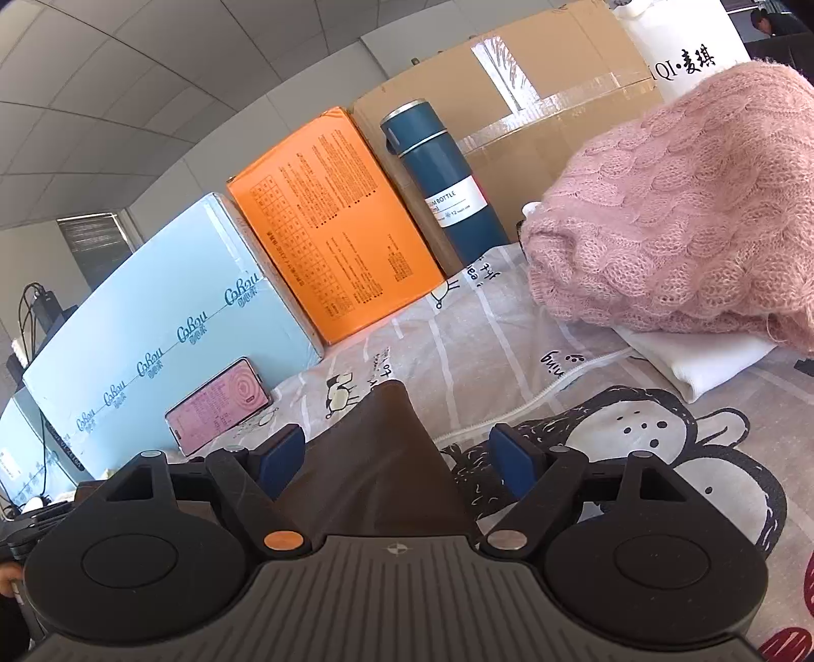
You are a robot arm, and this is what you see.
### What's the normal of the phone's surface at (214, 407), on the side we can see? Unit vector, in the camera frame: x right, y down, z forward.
(0.00, -0.17, -0.98)

